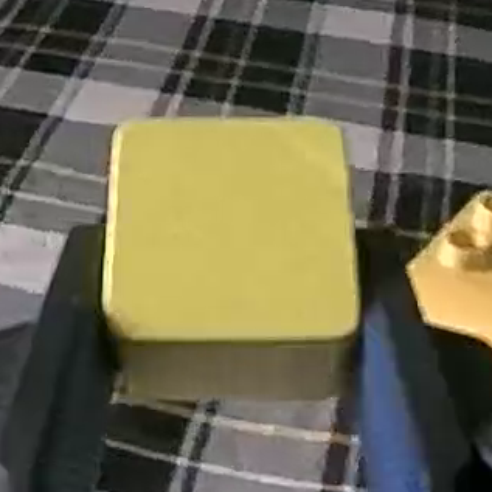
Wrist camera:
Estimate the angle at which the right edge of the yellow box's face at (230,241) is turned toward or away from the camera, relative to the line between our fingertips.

2 degrees toward the camera

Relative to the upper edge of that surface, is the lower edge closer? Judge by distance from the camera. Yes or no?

yes

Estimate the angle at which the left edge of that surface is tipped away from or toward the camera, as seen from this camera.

1 degree away from the camera

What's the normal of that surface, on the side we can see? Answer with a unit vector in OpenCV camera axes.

[0.00, -0.40, -0.92]

